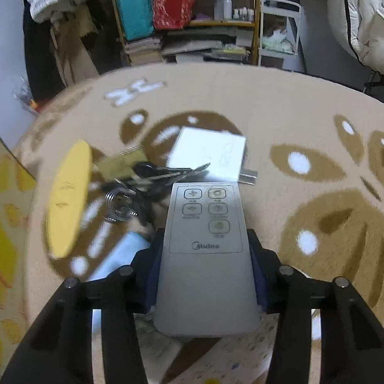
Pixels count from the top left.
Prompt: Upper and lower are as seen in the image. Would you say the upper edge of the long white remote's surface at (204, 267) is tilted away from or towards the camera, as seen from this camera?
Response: Away from the camera.

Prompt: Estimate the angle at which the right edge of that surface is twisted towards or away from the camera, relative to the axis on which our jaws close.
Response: 4 deg towards the camera.

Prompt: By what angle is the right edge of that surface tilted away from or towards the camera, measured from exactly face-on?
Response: 5 deg towards the camera.

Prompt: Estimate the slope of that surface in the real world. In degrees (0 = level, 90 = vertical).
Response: 16 deg.

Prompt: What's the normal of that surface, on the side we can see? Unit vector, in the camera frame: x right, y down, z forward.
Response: x=-0.12, y=-0.72, z=-0.69

